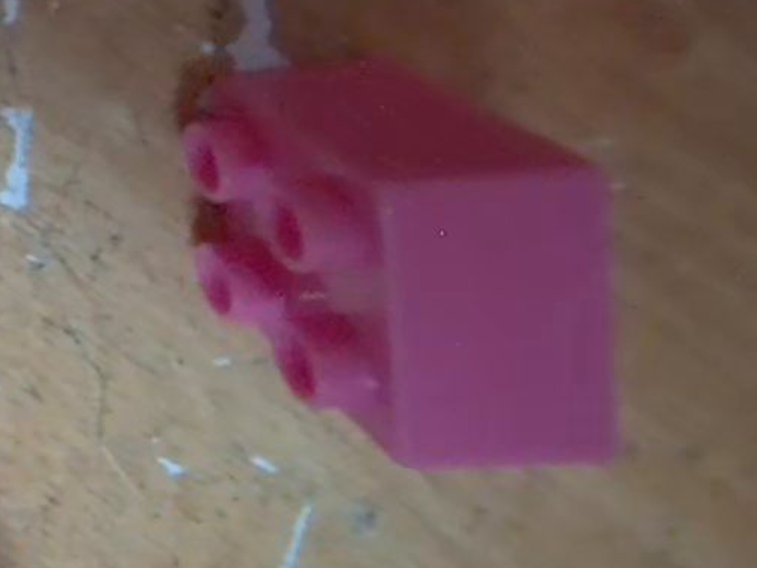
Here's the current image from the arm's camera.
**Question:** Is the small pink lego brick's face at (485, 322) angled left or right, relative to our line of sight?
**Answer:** Right

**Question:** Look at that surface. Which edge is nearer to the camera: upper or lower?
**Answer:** Upper

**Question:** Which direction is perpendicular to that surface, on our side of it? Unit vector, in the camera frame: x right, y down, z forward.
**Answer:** x=0.49, y=0.45, z=-0.74

